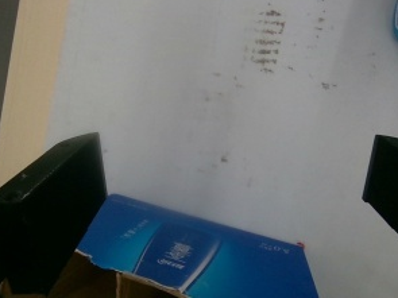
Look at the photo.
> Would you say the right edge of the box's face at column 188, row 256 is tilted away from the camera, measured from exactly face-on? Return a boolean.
True
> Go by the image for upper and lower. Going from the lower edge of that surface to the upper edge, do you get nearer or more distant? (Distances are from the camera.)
More distant
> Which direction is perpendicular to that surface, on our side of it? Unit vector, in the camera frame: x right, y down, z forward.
(0.22, -0.97, -0.10)
